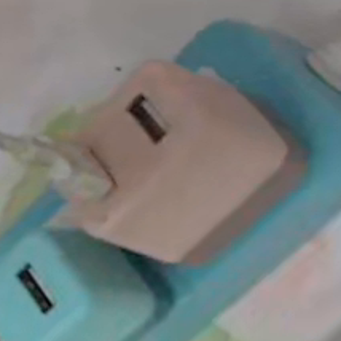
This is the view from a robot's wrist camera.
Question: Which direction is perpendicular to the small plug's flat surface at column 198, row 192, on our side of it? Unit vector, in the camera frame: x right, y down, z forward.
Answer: (0.51, 0.68, -0.53)

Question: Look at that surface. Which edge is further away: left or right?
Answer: Right.

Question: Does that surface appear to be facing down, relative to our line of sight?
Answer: Yes.

